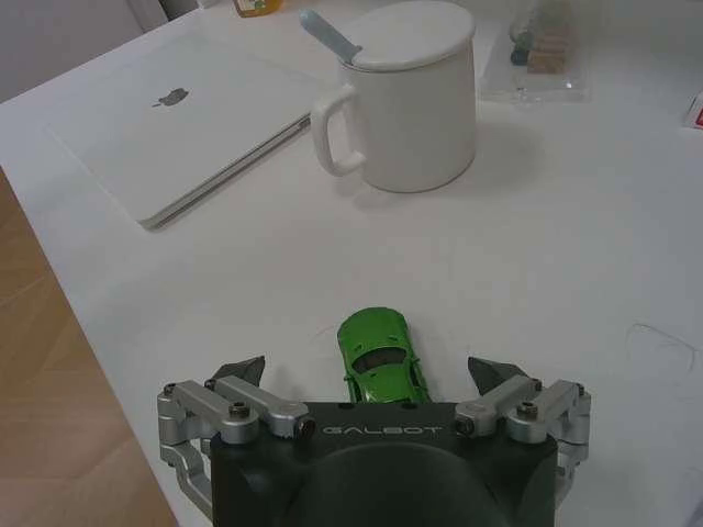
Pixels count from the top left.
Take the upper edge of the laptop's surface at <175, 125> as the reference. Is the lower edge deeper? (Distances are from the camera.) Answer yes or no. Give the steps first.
Normal (right, down, forward): (-0.18, -0.62, -0.77)
Result: no
